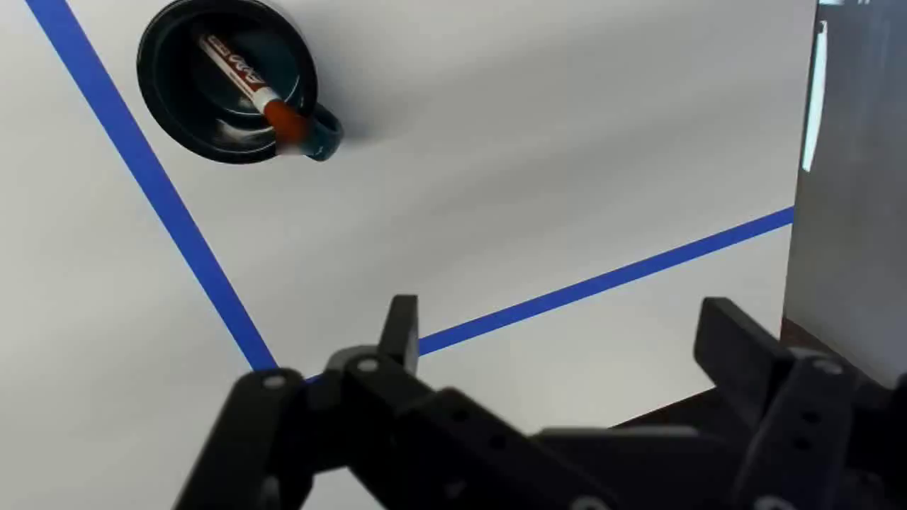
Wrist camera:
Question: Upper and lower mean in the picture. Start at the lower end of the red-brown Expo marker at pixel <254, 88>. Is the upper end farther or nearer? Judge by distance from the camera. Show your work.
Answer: Ends: upper <199, 29>; lower <303, 141>
Axis, lower to upper (right, down, forward): x=-0.66, y=-0.69, z=0.28
Result: farther

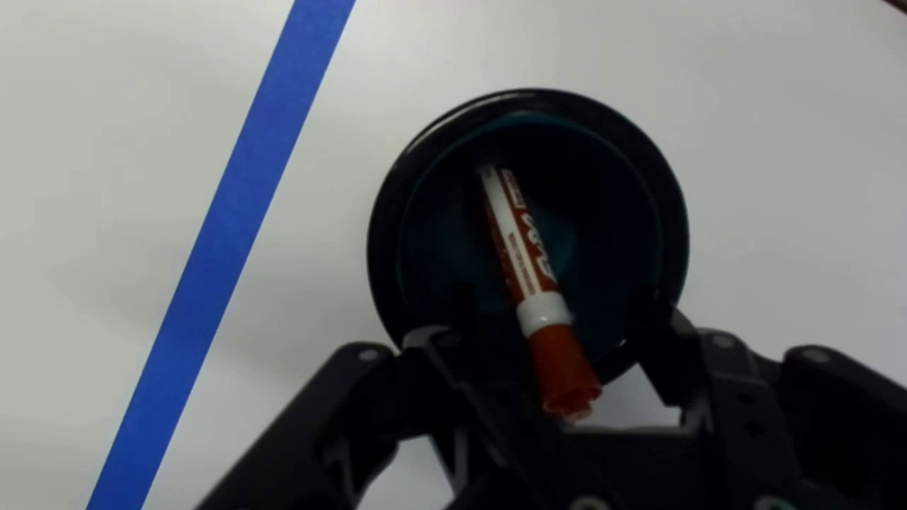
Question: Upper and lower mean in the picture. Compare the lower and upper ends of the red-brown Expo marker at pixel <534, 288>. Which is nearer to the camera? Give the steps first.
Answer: Ends: upper <494, 164>; lower <577, 419>
Axis, lower to upper (right, down, forward): x=-0.18, y=-0.79, z=0.59
Result: lower

